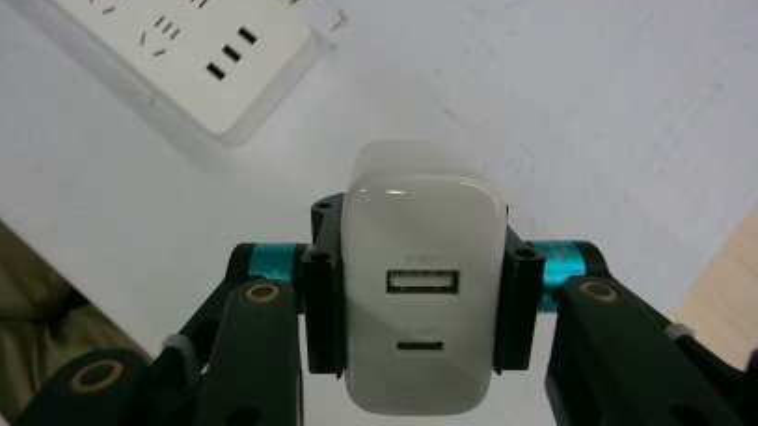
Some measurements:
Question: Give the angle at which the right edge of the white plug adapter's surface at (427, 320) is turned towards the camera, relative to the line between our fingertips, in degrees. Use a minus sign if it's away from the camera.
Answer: 2

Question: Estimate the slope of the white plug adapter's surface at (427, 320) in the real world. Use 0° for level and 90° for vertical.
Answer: 18°.

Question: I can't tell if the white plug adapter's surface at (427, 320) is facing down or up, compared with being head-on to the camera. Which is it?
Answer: Down.

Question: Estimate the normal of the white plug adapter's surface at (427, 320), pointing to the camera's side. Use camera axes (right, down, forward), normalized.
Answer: [0.00, 0.26, -0.97]

